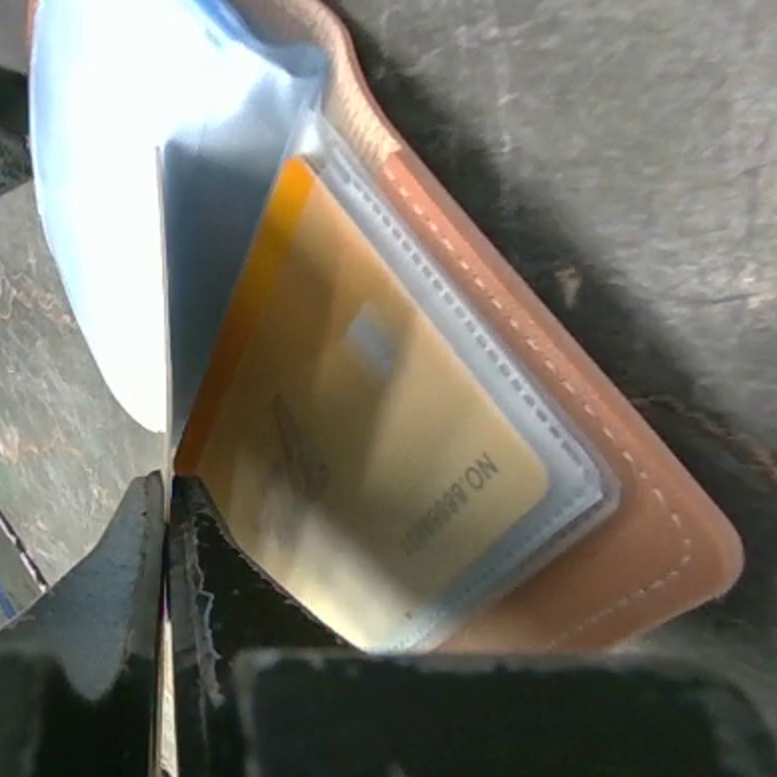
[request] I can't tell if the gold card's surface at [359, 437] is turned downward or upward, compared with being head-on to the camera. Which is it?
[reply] Down.
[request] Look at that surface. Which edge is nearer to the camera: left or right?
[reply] Right.
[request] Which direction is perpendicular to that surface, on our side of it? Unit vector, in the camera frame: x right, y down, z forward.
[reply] x=-0.73, y=0.29, z=-0.62
